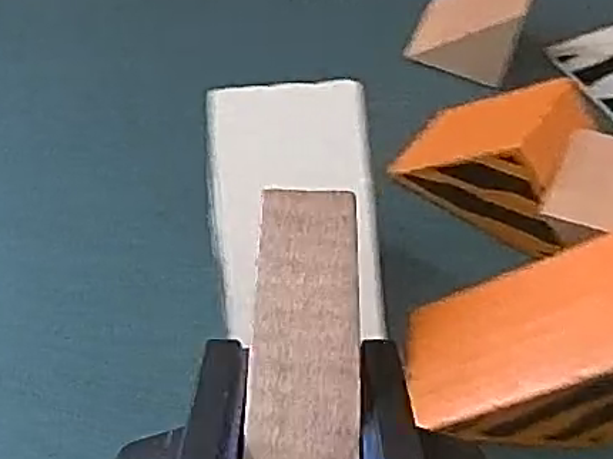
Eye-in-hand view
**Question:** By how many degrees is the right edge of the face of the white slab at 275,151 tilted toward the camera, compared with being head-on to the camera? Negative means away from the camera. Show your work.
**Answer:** Normal (right, down, forward): (0.12, 0.05, -0.99)
Result: -5

